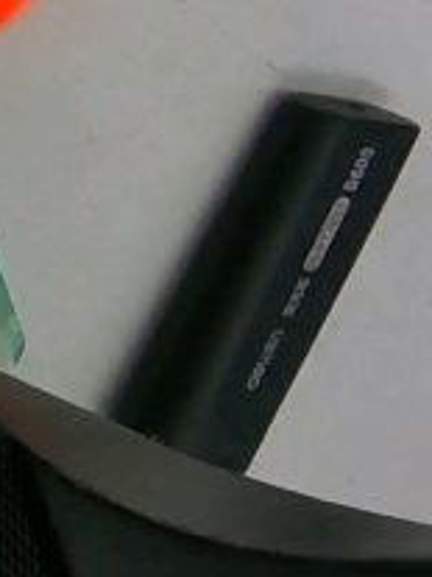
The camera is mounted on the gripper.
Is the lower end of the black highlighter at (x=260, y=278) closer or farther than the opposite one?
Farther.
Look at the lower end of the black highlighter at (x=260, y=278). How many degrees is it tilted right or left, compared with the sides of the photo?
Left by 26 degrees.
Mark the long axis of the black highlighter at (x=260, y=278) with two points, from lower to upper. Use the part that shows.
(x=173, y=451) and (x=350, y=97)
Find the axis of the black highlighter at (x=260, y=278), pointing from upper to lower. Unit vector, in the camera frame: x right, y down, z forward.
x=-0.39, y=0.87, z=0.31
